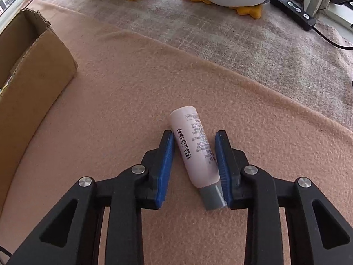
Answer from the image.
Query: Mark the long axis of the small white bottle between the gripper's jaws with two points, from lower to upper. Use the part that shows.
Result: [215, 209] and [182, 107]
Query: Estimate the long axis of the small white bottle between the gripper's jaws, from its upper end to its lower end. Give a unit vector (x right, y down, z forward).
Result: x=0.27, y=0.95, z=-0.16
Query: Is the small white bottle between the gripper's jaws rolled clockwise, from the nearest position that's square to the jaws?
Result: No.
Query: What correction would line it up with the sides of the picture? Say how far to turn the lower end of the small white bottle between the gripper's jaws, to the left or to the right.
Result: Turn it left by 18°.
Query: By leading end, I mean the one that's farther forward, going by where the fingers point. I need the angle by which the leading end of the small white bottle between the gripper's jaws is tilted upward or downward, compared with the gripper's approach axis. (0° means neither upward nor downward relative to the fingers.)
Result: Up by 53°.
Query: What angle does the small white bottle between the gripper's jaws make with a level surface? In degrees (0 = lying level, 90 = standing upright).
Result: 7°.
